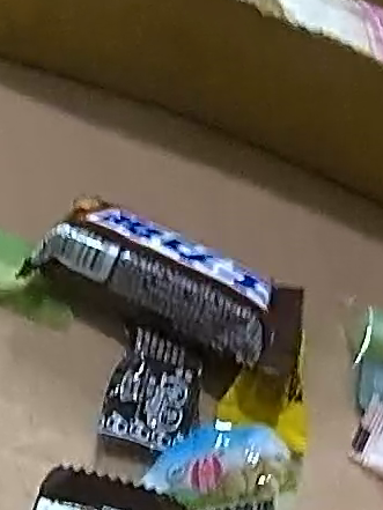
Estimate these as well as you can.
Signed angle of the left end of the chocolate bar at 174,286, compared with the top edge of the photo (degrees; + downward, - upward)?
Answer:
-27
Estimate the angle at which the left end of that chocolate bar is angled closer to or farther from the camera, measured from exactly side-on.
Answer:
3 degrees closer to the camera
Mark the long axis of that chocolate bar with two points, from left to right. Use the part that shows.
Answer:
44,224 and 302,354
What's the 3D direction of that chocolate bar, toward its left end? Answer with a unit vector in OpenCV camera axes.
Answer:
x=-0.89, y=-0.45, z=-0.06
